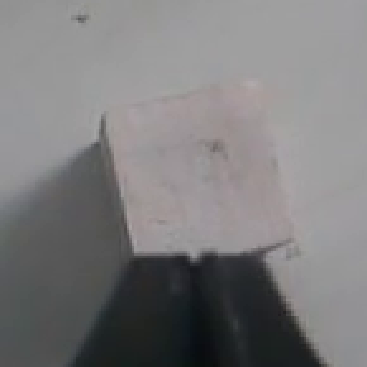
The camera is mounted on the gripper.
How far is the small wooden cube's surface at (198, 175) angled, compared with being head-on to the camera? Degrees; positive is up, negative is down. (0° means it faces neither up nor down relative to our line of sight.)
10
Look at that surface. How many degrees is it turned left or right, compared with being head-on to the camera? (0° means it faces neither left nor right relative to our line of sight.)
5 deg right
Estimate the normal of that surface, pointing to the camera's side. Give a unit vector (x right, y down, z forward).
[0.08, -0.17, -0.98]
